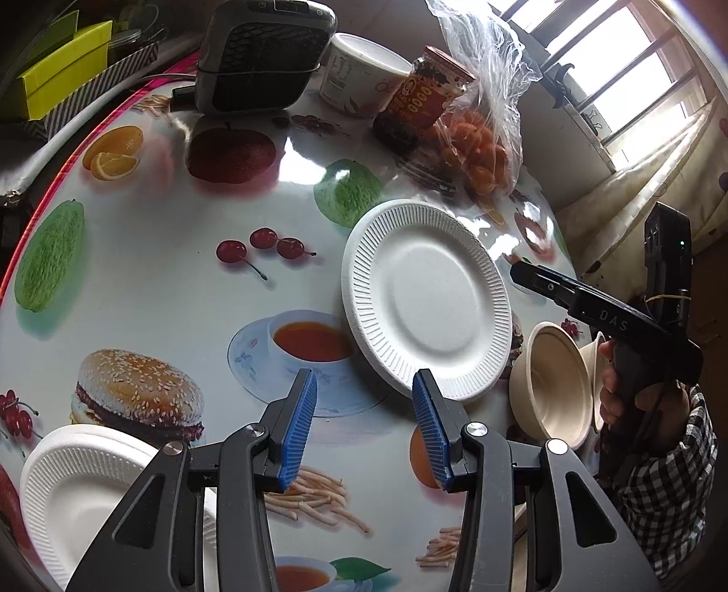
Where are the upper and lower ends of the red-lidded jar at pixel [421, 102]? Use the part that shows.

[459, 62] and [384, 144]

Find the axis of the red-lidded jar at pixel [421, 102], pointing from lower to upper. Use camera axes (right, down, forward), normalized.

(0.50, -0.35, -0.79)

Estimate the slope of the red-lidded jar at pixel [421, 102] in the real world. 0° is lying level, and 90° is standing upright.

85 degrees

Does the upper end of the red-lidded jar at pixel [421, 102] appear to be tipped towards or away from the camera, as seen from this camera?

towards

